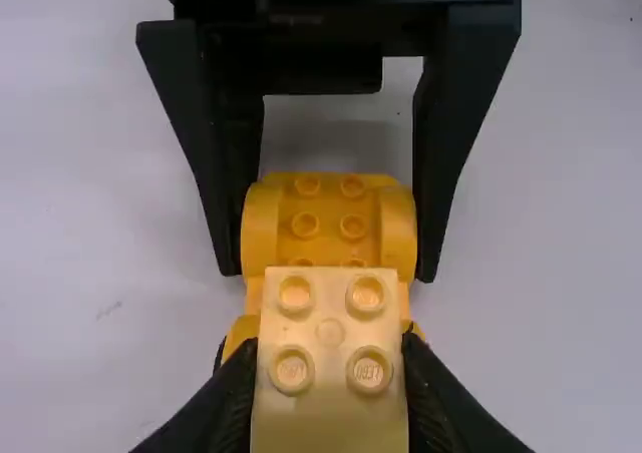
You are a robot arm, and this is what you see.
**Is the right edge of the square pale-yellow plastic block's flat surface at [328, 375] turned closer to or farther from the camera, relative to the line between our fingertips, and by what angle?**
1 degree closer

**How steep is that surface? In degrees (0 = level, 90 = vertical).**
3 degrees

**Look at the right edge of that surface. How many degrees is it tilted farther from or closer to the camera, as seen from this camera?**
1 degree closer

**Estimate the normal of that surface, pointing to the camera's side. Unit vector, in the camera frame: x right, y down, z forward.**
[-0.04, -0.46, -0.88]

